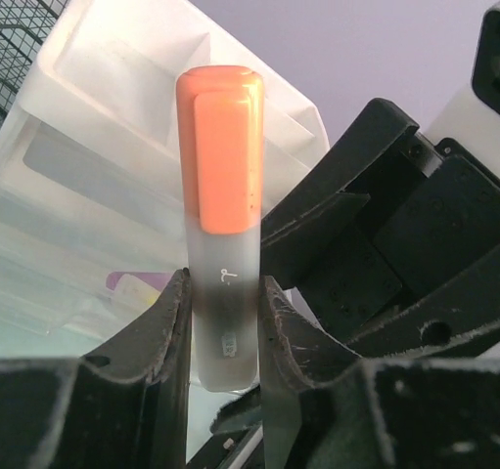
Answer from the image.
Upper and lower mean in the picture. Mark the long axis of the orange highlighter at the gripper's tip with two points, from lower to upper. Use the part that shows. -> [230, 391] and [220, 65]
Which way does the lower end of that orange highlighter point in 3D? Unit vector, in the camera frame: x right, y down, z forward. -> (0.00, 0.89, 0.46)
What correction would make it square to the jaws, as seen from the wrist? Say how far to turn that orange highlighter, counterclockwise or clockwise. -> Turn it 1 degree clockwise
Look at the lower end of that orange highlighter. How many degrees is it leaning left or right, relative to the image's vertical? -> 2 degrees right
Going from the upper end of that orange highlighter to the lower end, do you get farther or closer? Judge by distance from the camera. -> Farther
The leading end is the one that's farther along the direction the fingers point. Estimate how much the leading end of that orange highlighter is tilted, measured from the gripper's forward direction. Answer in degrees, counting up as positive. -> 67
